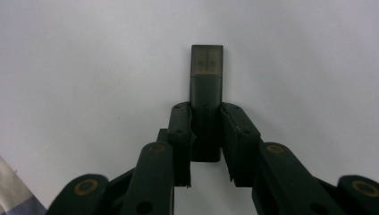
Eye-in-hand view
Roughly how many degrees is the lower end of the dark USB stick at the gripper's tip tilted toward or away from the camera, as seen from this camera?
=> 5 deg away.
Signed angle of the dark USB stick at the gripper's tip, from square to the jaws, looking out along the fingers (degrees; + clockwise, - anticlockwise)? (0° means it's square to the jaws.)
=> -2
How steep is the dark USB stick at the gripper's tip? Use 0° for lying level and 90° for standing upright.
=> 2 deg.
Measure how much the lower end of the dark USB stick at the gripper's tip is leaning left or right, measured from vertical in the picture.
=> 1 deg right.
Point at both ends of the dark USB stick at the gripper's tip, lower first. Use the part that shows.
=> x=206, y=161 and x=205, y=44
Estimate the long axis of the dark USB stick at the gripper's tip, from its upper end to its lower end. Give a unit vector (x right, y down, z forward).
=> x=0.02, y=0.99, z=0.11
